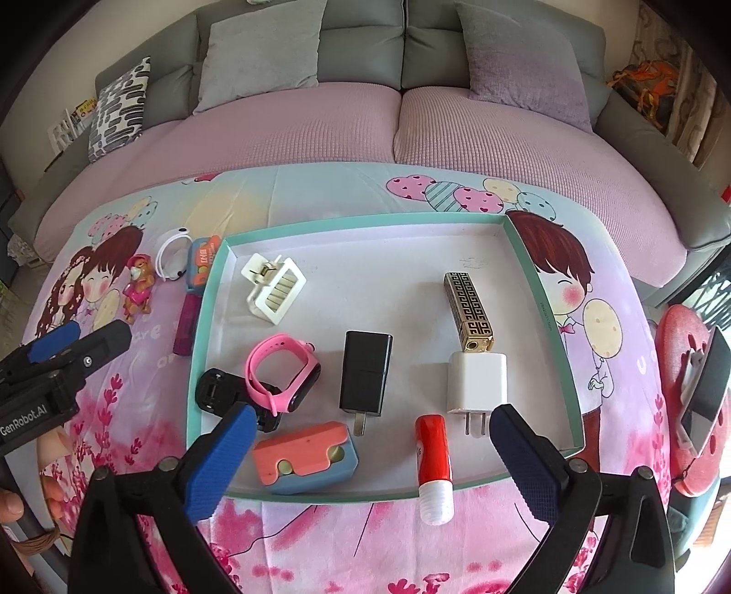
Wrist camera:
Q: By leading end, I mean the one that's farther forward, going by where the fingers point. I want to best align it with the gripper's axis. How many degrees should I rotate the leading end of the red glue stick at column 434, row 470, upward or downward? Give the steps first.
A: Ends: upper column 430, row 414; lower column 435, row 526
Axis, lower to upper (right, down, forward): x=0.09, y=-0.54, z=0.84
Fingers: x=0.02, y=-0.17, z=0.99
Result: Turn it down by 23°.
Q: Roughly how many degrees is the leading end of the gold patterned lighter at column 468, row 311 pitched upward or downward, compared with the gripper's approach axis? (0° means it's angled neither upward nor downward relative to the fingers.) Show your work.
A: Ends: upper column 453, row 270; lower column 481, row 353
Axis, lower to upper (right, down, forward): x=0.03, y=-0.63, z=0.78
Fingers: x=0.02, y=-0.17, z=0.99
Result: Up by 29°.
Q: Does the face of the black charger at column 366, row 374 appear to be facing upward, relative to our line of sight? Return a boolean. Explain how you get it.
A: Normal (right, down, forward): x=-0.04, y=-0.41, z=-0.91
Result: True
